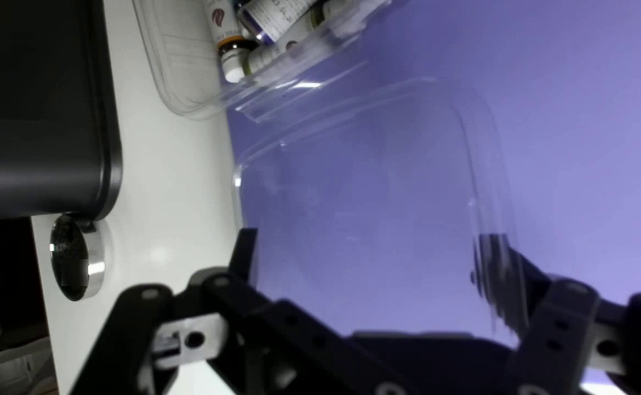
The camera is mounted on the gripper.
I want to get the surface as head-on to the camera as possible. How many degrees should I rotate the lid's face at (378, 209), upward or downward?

turn it 8 deg up

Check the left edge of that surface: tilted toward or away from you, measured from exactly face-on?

away

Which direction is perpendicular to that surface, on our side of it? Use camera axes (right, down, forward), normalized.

(-0.55, 0.10, -0.83)

